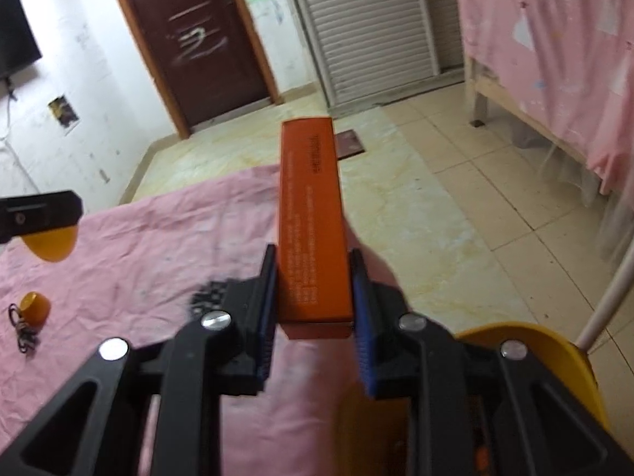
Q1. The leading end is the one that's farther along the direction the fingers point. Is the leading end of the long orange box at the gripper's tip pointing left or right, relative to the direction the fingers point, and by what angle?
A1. 4° left.

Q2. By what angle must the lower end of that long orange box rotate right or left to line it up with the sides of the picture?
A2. Turn it 4° left.

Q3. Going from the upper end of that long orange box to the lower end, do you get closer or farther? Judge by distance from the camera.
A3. Closer.

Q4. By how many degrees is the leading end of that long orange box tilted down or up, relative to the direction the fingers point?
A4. 36° up.

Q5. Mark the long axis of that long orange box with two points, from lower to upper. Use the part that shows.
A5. (319, 338) and (304, 116)

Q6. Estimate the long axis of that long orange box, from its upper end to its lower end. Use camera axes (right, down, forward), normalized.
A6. [0.07, 0.87, -0.48]

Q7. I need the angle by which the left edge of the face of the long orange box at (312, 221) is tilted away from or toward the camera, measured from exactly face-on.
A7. 6° away.

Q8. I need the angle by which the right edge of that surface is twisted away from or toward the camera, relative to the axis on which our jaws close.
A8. 5° toward.

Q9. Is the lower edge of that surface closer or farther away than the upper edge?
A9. Closer.

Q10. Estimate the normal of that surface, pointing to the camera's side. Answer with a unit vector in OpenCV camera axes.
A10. [-0.07, -0.48, -0.88]

